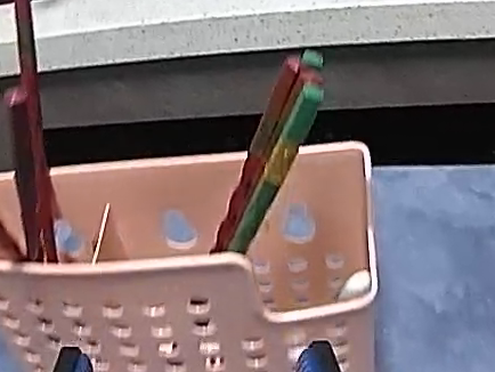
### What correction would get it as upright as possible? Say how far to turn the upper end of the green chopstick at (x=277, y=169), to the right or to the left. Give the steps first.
Ends: upper (x=316, y=84); lower (x=236, y=254)
Axis, lower to upper (right, down, forward): (0.32, -0.71, -0.62)
Up: (-0.14, -0.77, -0.62)
Result: Turn it to the left by 27 degrees.

